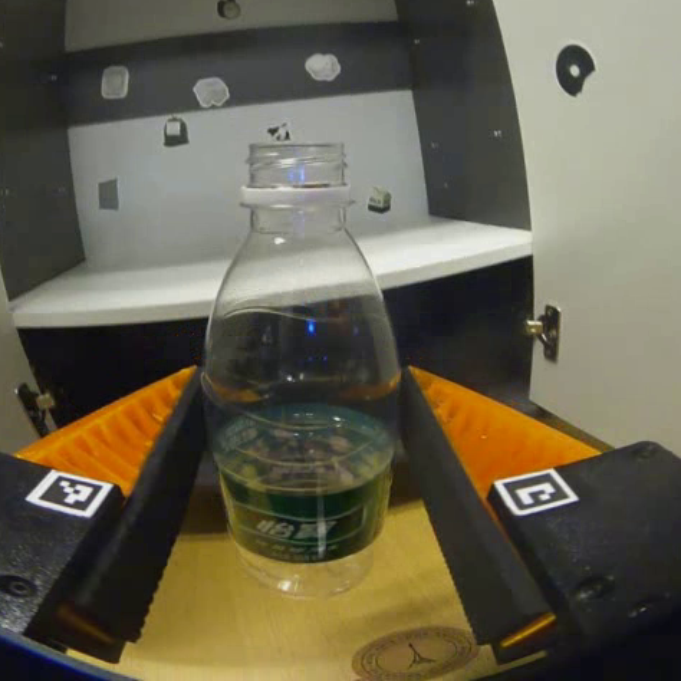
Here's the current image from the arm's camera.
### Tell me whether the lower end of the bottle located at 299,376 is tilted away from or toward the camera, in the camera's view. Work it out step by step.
Ends: lower 301,597; upper 298,144
Axis, upper to lower (right, down, forward): [0.01, 0.98, 0.21]
Result: Away.

